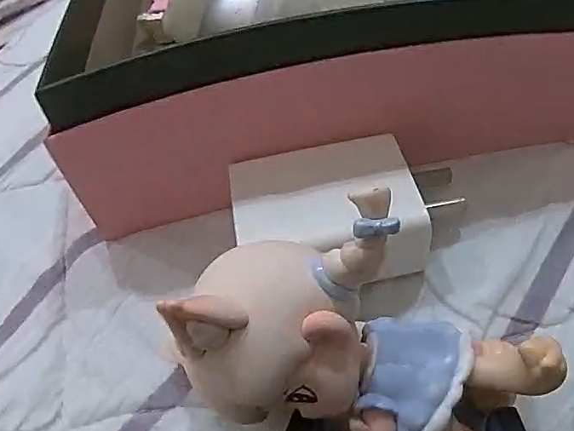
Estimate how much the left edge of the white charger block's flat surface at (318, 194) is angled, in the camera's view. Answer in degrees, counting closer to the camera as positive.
-5
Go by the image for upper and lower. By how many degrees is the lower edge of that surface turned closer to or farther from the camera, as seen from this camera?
43 degrees closer
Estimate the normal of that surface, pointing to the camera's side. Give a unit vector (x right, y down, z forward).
(-0.12, -0.65, -0.75)
